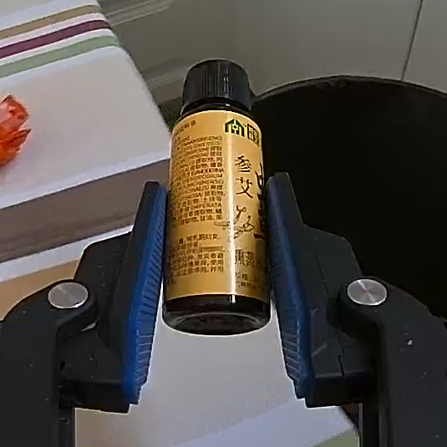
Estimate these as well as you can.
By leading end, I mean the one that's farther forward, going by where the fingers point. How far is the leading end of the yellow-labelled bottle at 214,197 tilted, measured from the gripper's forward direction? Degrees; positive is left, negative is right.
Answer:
0
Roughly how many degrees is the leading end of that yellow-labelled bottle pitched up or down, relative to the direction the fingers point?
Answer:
29 degrees up
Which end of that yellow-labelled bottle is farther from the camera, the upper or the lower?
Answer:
the upper end
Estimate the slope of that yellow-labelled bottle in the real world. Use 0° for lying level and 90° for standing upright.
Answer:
5 degrees
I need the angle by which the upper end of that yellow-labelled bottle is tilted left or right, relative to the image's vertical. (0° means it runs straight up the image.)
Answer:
1 degree left
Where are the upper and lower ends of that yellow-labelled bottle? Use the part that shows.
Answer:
212,60 and 216,334
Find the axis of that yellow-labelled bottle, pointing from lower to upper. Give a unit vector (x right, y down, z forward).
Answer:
x=-0.02, y=-0.88, z=0.48
